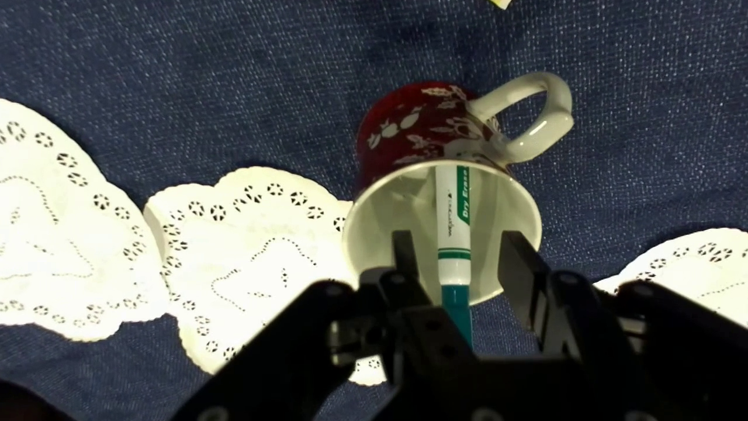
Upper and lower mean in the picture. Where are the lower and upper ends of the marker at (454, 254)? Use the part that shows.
(457, 347) and (452, 165)

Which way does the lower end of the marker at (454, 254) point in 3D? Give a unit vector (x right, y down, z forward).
(0.01, 1.00, -0.10)

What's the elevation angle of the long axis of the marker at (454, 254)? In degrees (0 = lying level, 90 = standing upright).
42 degrees

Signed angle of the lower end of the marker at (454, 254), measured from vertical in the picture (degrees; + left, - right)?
-2

